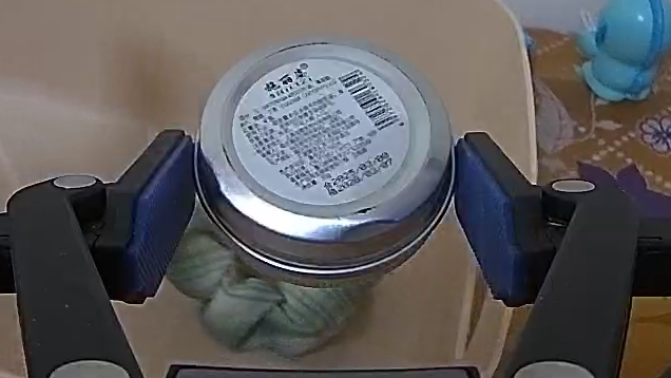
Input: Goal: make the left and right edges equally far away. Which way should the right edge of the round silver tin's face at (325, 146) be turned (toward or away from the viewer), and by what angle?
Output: 0°
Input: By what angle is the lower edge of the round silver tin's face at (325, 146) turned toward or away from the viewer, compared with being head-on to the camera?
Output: toward by 31°
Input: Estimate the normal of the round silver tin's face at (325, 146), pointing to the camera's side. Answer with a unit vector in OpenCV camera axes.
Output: x=0.01, y=-0.47, z=-0.88
